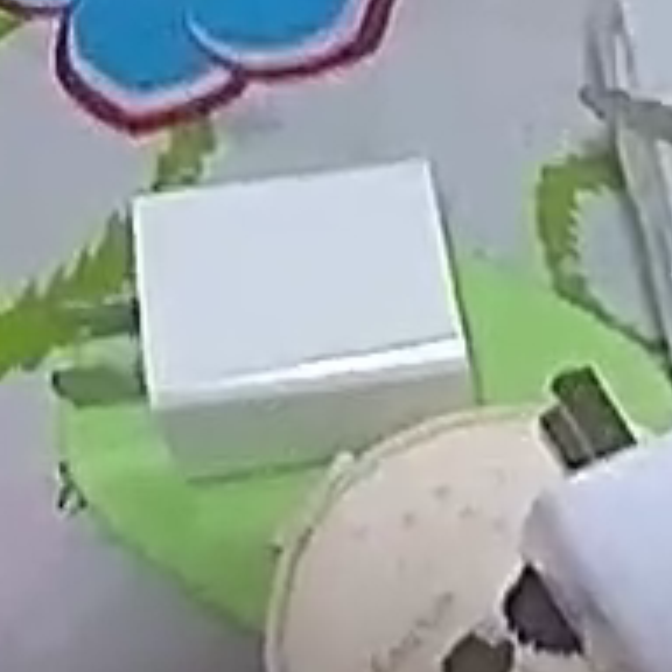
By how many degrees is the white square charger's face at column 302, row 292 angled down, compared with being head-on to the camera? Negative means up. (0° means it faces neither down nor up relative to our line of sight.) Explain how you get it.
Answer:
Normal (right, down, forward): x=-0.14, y=-0.54, z=-0.83
Result: -35
